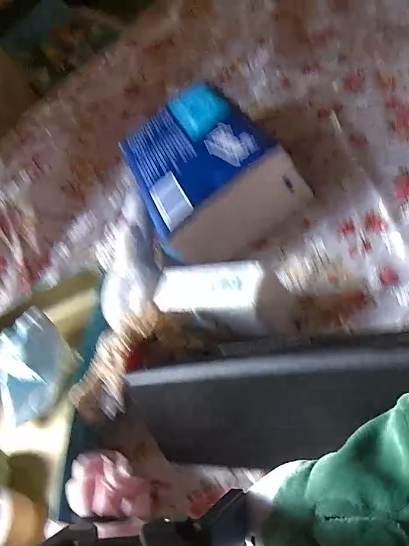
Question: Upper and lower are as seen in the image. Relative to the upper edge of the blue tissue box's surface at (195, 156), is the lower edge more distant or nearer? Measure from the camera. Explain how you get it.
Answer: Normal (right, down, forward): (-0.55, -0.47, -0.69)
Result: Nearer.

